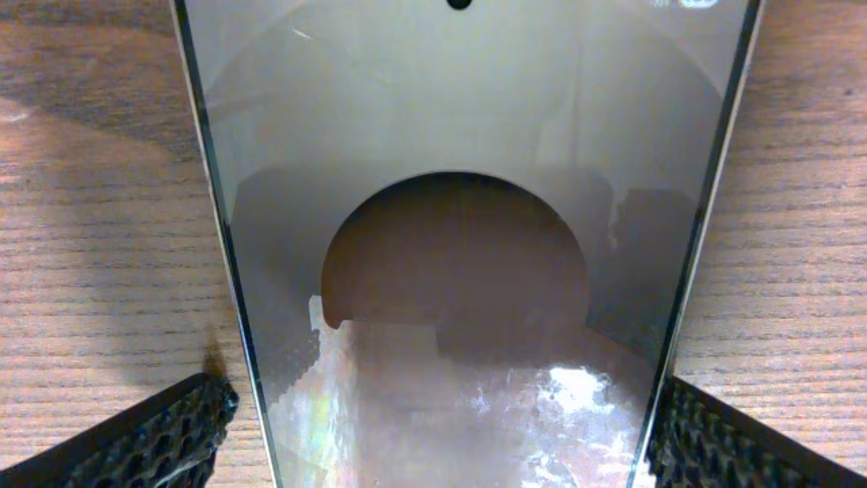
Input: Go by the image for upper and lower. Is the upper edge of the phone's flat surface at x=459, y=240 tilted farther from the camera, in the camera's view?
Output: No
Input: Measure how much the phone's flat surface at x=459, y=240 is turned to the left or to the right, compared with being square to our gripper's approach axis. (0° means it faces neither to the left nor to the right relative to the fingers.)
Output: 0°
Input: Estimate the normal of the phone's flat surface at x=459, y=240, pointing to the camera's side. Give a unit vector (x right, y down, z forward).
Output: [-0.01, 0.40, -0.92]
